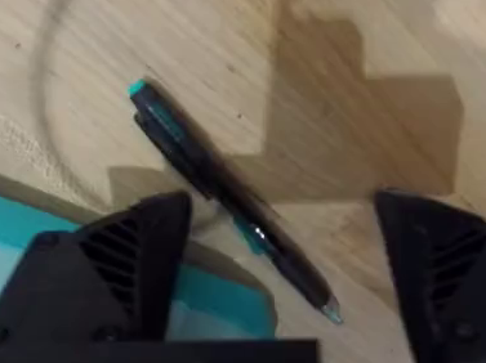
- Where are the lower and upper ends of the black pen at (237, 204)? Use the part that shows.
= (344, 320) and (130, 87)
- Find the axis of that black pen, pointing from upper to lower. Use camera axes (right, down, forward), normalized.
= x=0.63, y=0.71, z=0.31
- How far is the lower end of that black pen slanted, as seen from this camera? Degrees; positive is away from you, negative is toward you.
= 22
